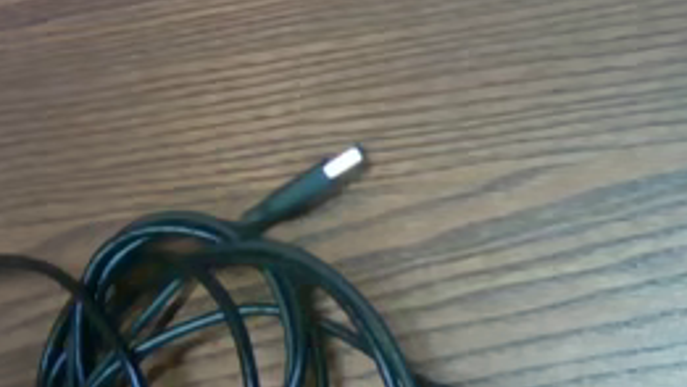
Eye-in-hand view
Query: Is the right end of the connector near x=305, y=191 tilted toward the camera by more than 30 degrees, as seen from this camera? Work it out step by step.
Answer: Ends: right x=366, y=154; left x=244, y=227
Axis, left to right (right, down, forward): x=0.84, y=-0.51, z=-0.19
Result: no
